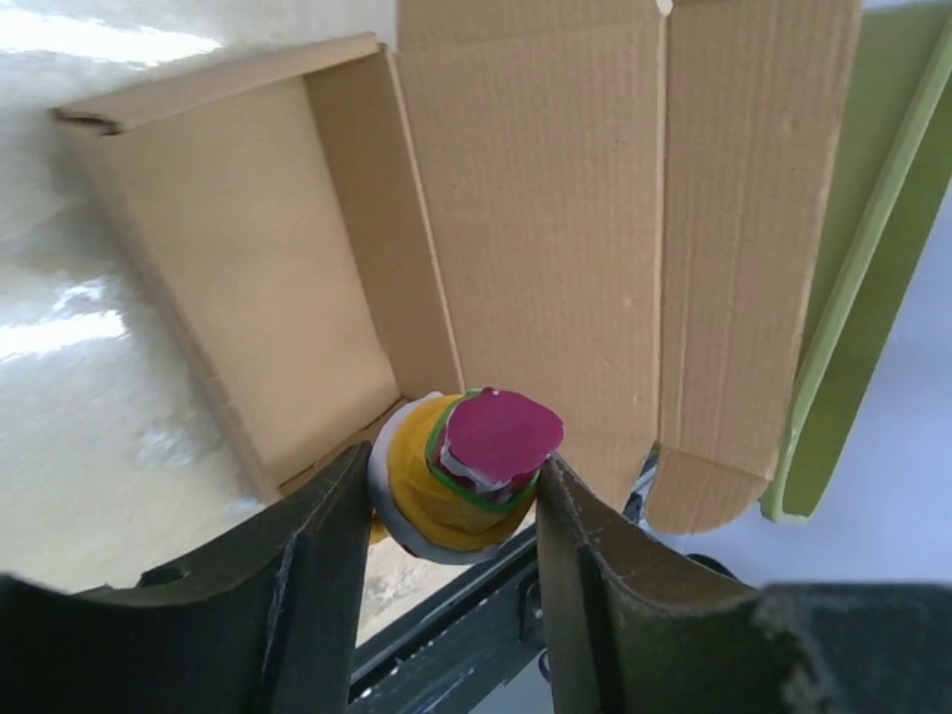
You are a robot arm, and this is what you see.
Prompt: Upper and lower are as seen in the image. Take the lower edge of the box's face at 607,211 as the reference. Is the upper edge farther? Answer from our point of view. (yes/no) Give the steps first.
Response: Normal (right, down, forward): x=-0.36, y=0.54, z=-0.76
Result: no

